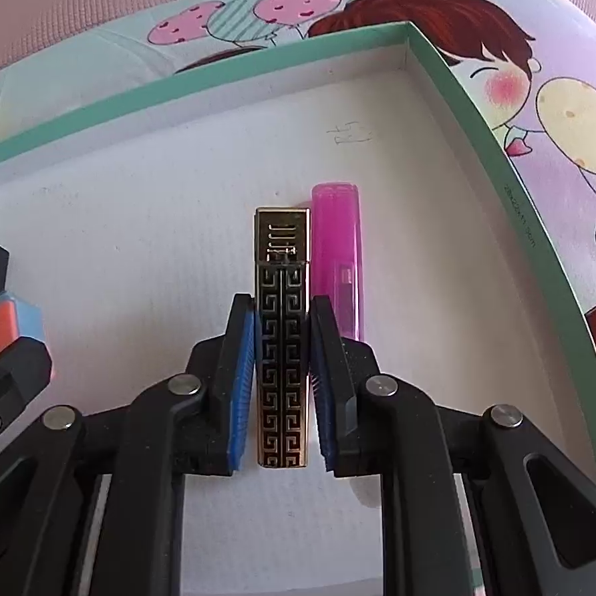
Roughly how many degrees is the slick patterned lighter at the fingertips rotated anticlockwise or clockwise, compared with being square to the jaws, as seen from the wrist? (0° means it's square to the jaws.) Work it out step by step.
Ends: upper (x=282, y=208); lower (x=281, y=468)
Axis, lower to upper (right, down, forward): [0.00, -0.99, -0.13]
Fingers: [-0.05, -0.48, 0.88]
Result: 0°
